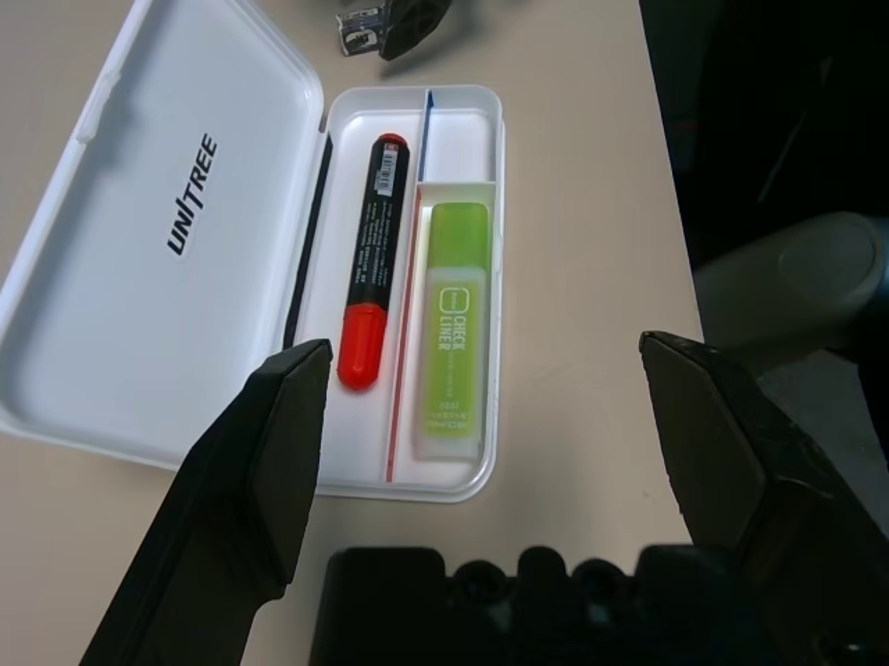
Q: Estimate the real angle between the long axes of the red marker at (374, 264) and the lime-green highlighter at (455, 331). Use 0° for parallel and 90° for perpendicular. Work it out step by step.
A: Ends: upper (393, 134); lower (355, 389)
Axis, lower to upper (right, down, forward): (0.08, -0.91, 0.41)
Other ends: upper (462, 202); lower (449, 458)
Other axis, lower to upper: (0.06, -0.91, 0.41)
Result: 1°
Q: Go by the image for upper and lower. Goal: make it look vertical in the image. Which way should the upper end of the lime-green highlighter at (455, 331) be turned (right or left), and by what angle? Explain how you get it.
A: Ends: upper (462, 202); lower (449, 458)
Result: Turn it left by 3°
